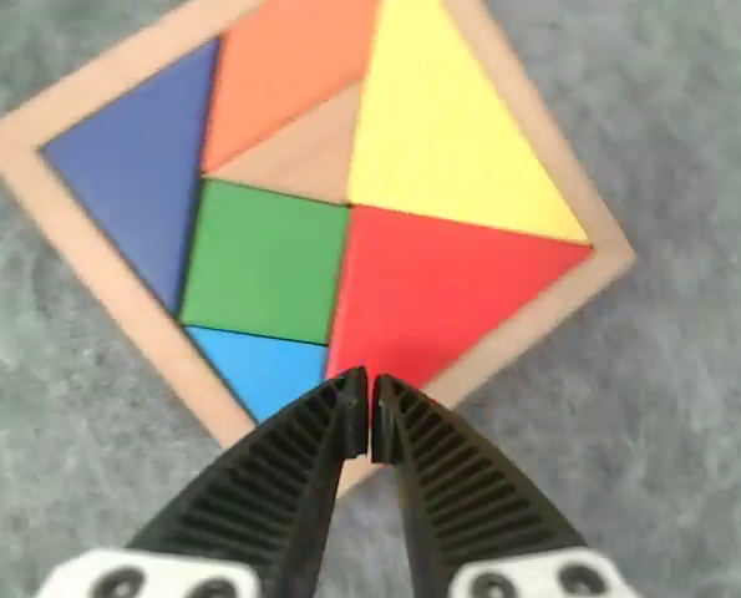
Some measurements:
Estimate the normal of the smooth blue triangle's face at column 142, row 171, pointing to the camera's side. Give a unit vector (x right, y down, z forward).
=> [0.12, -0.02, -0.99]
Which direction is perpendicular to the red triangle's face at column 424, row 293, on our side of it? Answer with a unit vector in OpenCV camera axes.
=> [0.13, 0.01, -0.99]
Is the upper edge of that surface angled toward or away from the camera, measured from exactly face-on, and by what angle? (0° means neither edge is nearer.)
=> 0 degrees
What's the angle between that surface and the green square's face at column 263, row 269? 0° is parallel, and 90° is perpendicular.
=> 2 degrees
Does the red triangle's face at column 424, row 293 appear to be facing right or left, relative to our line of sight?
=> Right
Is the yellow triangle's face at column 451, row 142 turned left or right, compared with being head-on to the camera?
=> Right
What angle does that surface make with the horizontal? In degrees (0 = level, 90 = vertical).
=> 1 degree
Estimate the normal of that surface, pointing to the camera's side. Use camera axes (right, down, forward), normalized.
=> [0.14, -0.01, -0.99]
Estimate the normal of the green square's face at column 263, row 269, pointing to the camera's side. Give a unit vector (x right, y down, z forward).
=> [0.10, 0.01, -1.00]
